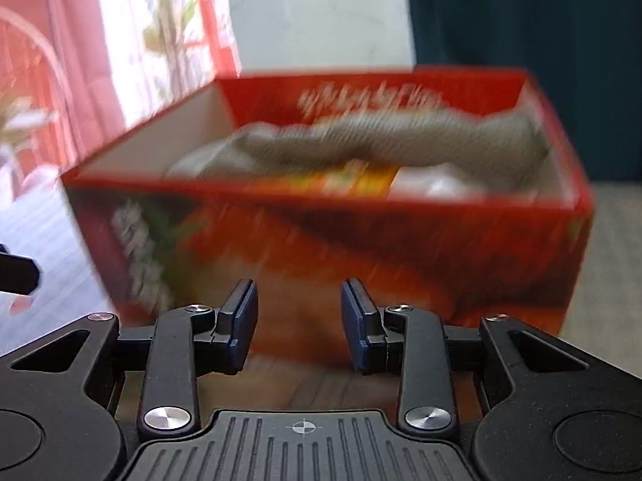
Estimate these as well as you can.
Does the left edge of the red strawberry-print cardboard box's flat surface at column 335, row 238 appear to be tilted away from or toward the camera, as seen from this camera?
Away from the camera

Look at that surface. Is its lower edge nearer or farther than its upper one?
Farther

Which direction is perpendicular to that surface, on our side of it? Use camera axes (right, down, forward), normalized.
(-0.30, 0.56, -0.77)

